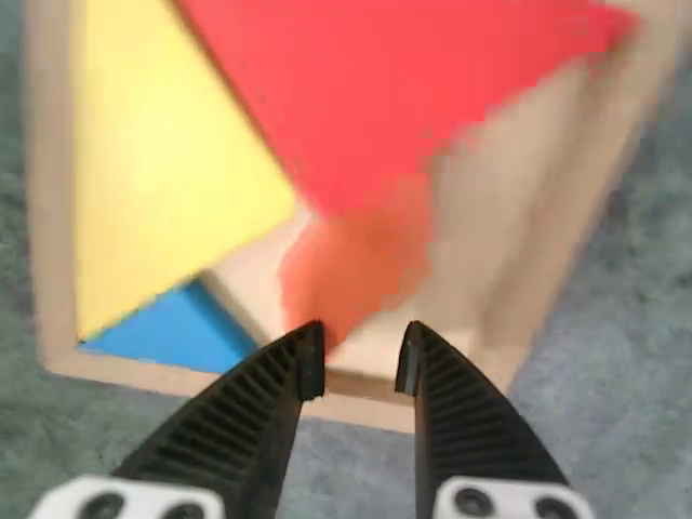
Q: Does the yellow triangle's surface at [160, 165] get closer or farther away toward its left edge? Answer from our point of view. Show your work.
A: Normal (right, down, forward): (-0.11, 0.40, -0.91)
Result: farther away
